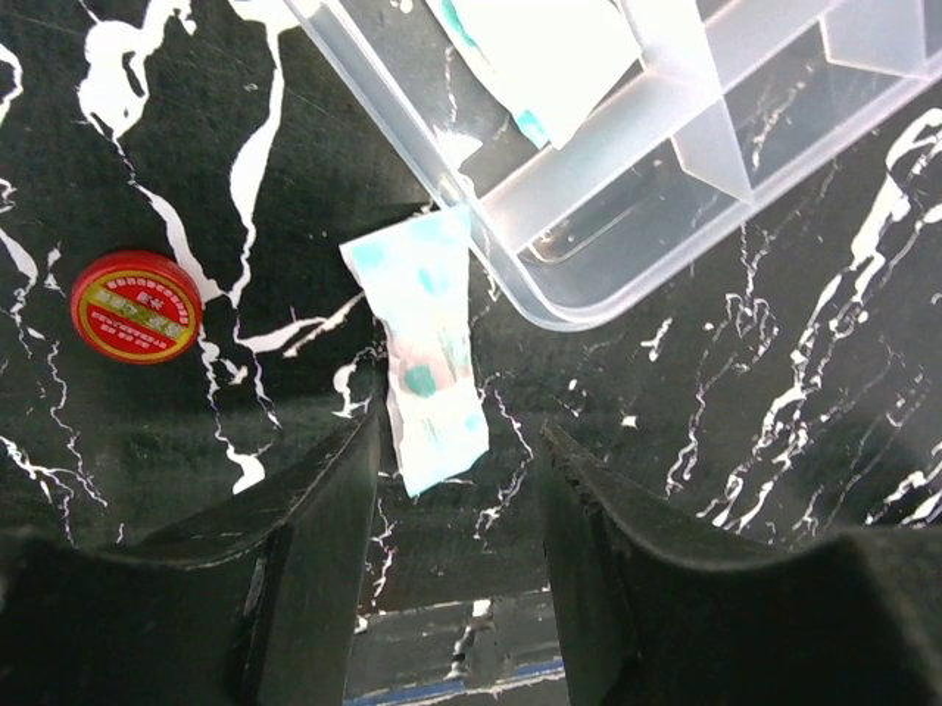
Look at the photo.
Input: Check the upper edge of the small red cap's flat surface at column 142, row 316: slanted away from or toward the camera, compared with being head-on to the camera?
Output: Toward
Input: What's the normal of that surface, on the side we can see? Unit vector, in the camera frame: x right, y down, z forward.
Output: x=0.32, y=0.56, z=-0.77
